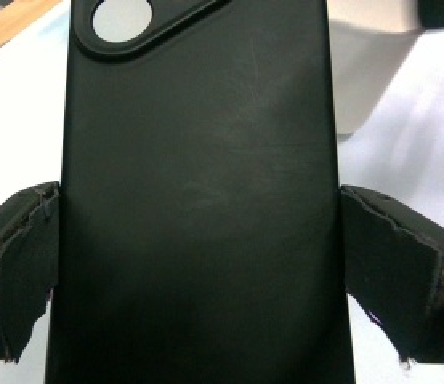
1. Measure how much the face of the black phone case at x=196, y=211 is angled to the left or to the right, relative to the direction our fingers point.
6 deg to the left
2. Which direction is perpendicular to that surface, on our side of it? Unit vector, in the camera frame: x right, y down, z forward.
(0.06, -0.16, -0.99)
